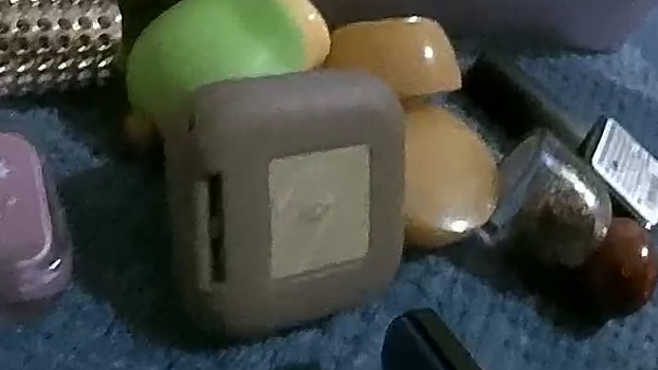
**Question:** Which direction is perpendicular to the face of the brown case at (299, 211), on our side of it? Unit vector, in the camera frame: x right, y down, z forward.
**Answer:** (0.56, 0.15, -0.81)

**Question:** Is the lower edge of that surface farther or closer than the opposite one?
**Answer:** farther

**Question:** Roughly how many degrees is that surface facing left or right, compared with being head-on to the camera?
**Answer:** 32° right

